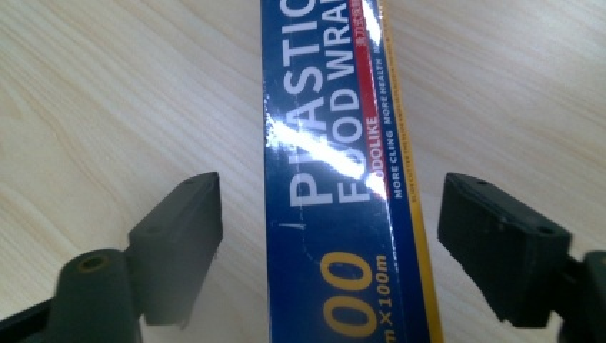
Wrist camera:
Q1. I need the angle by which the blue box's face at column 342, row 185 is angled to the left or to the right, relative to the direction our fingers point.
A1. 7° left.

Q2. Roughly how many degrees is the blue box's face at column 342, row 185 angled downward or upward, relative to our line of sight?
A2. 12° up.

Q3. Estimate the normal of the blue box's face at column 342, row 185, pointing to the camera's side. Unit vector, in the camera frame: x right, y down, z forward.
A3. x=-0.09, y=-0.25, z=-0.96

